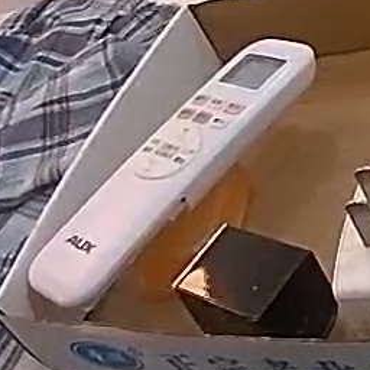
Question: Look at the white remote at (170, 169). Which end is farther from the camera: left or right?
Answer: the right end

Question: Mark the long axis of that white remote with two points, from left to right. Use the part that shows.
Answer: (42, 301) and (306, 43)

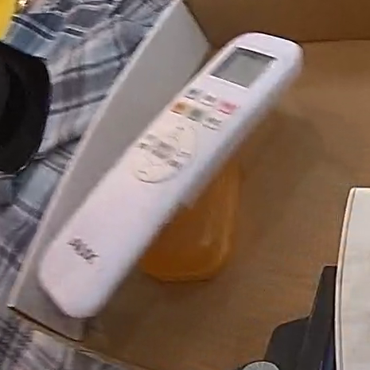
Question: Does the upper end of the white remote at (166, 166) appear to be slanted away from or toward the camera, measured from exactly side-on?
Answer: away from the camera

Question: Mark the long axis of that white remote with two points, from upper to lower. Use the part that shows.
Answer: (288, 36) and (56, 305)

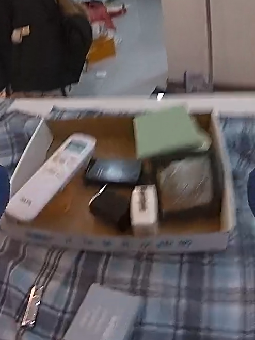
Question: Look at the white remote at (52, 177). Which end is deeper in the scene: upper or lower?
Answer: the upper end

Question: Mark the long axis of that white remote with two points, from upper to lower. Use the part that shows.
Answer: (90, 135) and (13, 219)

